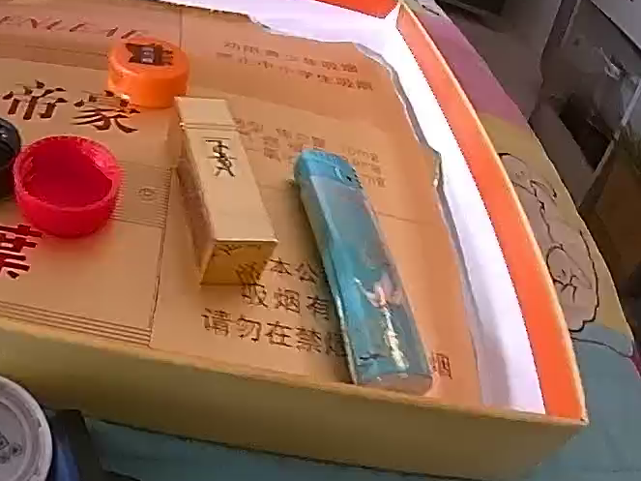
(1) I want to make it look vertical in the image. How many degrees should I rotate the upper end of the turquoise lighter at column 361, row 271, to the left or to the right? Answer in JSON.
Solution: {"turn": "right", "degrees": 18}
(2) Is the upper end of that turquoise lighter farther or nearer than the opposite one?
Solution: farther
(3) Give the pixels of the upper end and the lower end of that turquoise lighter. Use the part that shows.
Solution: column 314, row 144 and column 396, row 402
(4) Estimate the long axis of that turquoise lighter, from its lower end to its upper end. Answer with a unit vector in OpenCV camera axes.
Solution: x=-0.25, y=-0.75, z=0.61
